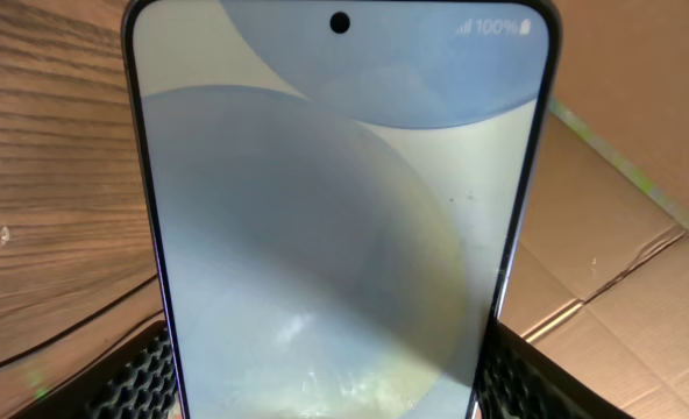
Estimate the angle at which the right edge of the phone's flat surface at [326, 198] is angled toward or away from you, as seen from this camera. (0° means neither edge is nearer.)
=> 0 degrees.
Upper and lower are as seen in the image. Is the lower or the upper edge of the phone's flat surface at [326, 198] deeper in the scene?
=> Lower.
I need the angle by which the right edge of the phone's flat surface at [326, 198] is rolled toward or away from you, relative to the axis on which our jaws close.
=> 2 degrees toward.
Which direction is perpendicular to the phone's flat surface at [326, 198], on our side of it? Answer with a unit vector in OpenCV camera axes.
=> (0.04, 0.39, -0.92)
